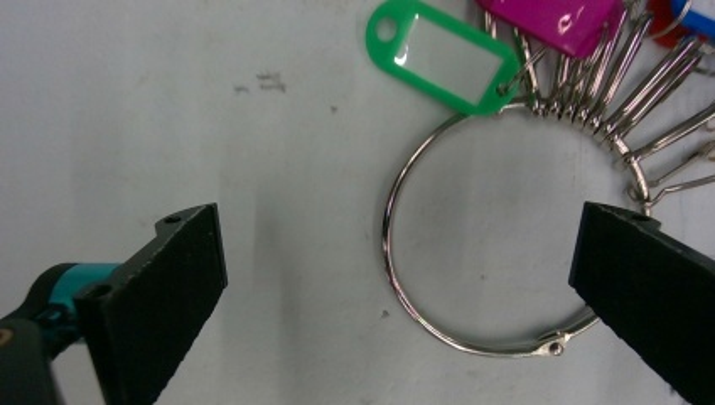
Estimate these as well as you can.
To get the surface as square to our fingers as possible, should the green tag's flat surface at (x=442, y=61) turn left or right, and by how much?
turn it right by 10 degrees
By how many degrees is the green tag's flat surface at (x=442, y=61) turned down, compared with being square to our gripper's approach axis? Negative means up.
-4
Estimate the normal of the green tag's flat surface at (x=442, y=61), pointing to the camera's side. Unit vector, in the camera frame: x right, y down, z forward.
(-0.18, 0.23, -0.96)
